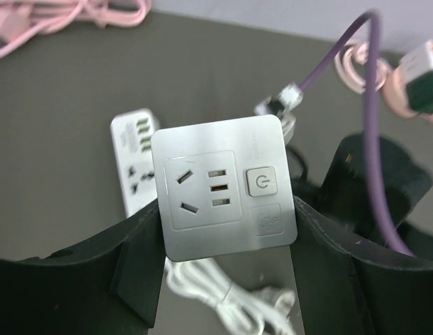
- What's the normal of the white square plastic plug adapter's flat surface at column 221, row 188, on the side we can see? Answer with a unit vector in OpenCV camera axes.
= x=-0.01, y=-0.09, z=-1.00
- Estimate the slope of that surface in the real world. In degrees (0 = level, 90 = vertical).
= 20°.
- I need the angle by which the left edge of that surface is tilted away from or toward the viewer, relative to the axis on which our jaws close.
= 3° toward.
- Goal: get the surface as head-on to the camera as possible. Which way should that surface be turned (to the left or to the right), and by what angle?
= 0°.
